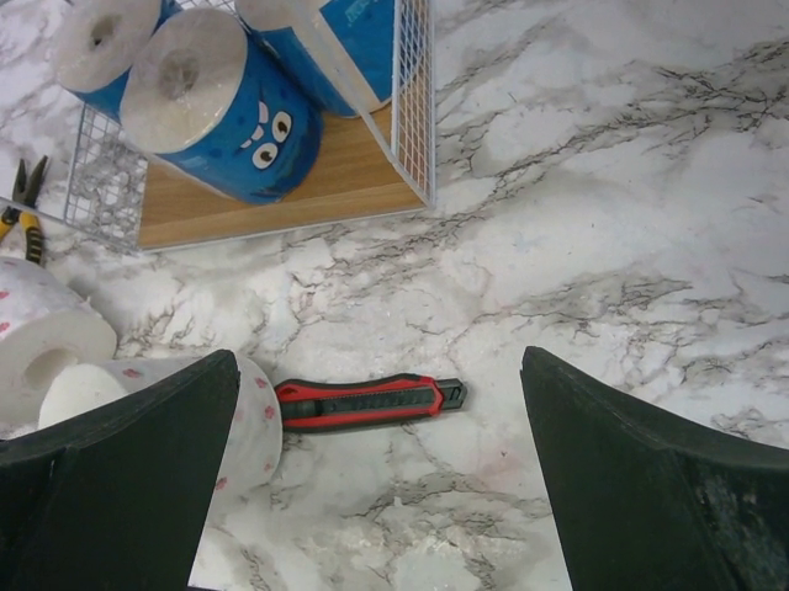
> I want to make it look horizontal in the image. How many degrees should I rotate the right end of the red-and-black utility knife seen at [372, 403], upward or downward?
turn it down by 6 deg
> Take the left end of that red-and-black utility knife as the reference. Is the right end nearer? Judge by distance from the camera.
yes
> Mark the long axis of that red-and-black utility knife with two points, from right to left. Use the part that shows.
[466, 393] and [276, 413]
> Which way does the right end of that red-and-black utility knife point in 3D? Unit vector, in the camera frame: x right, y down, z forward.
[0.94, -0.17, -0.31]
